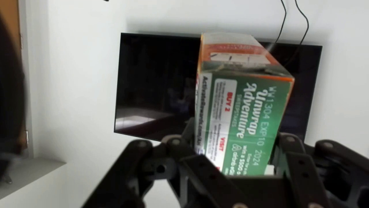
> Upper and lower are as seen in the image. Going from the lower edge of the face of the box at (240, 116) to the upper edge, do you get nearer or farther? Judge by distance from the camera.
Nearer.
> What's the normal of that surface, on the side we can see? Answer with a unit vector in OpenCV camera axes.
x=-0.02, y=0.46, z=-0.89
